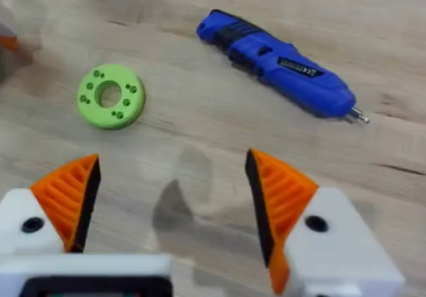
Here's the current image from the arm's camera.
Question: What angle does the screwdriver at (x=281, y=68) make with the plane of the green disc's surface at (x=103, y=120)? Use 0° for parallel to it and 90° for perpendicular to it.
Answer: 0°

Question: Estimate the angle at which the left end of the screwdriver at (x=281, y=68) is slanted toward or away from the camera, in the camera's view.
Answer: 6° away from the camera

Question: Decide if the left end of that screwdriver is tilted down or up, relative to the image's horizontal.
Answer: up

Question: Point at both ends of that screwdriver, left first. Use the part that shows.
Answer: (x=202, y=18) and (x=368, y=122)

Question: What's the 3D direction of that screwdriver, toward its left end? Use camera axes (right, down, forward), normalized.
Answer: [-0.79, -0.60, 0.12]

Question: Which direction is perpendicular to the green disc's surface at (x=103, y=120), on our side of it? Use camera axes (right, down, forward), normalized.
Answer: [0.00, -0.18, -0.98]

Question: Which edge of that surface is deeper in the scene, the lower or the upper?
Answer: the upper edge

